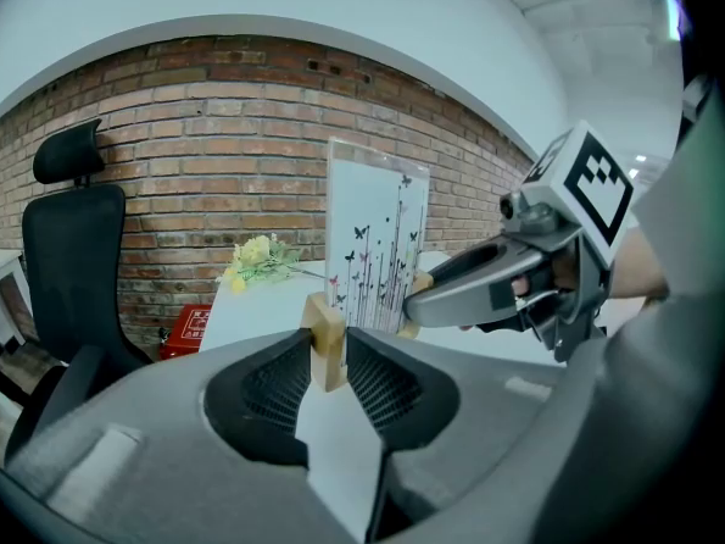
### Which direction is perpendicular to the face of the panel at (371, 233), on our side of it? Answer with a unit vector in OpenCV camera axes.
(0.64, 0.31, -0.70)

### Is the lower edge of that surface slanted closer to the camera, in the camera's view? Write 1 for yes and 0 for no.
0

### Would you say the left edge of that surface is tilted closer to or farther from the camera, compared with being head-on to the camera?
Closer

